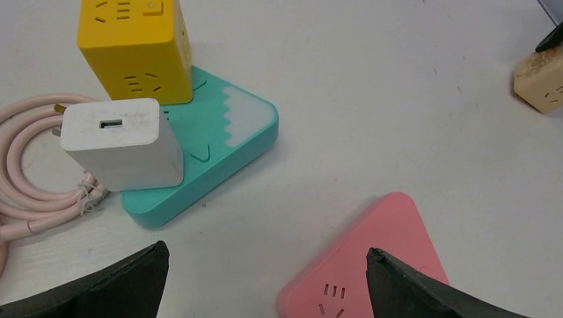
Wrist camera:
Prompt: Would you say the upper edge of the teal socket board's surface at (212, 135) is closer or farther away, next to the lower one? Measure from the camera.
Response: Farther away

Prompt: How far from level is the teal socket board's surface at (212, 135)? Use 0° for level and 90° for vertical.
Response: 10°

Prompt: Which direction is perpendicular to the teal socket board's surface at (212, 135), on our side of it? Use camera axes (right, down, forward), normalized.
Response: [0.09, -0.51, -0.86]

